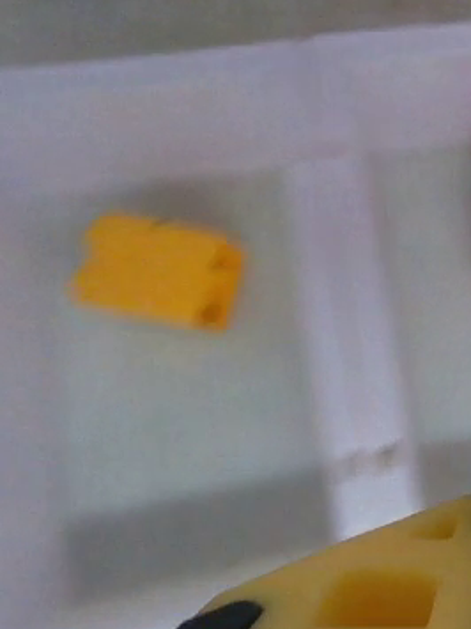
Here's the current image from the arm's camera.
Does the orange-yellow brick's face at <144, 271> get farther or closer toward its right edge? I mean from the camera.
closer

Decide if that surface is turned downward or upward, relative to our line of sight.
up

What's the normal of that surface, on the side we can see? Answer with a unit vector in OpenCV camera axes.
x=-0.29, y=-0.08, z=-0.95

